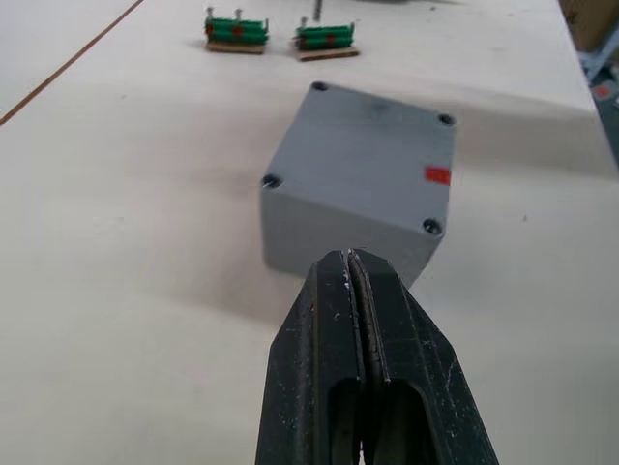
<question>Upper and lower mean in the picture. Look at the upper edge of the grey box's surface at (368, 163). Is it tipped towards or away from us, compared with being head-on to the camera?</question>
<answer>Away from us</answer>
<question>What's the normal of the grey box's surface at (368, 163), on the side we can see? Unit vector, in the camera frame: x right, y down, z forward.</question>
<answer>[0.11, -0.58, -0.80]</answer>
